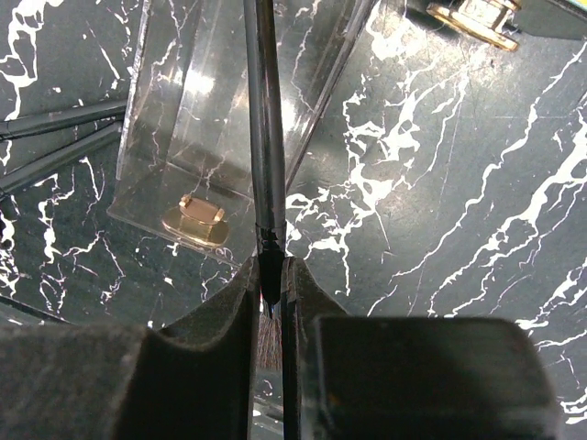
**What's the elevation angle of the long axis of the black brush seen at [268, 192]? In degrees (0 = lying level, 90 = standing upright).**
12°.

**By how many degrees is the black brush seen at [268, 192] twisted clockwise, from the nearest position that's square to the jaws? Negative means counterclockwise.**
-2

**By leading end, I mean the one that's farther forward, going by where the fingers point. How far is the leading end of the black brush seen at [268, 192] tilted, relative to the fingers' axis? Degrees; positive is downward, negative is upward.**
-57

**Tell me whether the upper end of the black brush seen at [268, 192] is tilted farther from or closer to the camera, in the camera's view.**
Closer to the camera.

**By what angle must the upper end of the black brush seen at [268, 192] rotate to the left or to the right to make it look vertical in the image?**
Turn it 3° to the right.

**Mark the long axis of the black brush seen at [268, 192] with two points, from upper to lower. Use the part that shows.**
[260, 0] and [276, 368]

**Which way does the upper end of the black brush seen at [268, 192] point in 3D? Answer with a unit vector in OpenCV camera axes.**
[-0.02, -0.96, -0.29]

